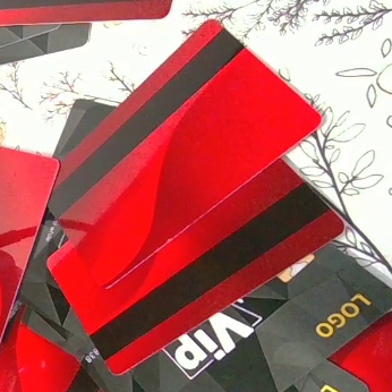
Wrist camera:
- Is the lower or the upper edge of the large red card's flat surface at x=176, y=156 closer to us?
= the lower edge
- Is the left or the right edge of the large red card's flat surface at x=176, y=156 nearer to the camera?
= the right edge
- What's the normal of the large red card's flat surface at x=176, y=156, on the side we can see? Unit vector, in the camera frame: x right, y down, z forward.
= x=-0.27, y=-0.19, z=-0.94
